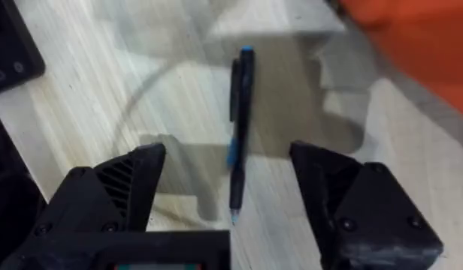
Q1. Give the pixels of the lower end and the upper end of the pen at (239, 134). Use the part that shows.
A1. (234, 223) and (244, 46)

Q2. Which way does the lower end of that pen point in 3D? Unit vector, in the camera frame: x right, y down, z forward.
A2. [-0.05, 0.95, 0.31]

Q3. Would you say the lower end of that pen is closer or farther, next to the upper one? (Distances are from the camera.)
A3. Farther

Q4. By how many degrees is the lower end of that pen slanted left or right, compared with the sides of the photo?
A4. Left by 3 deg

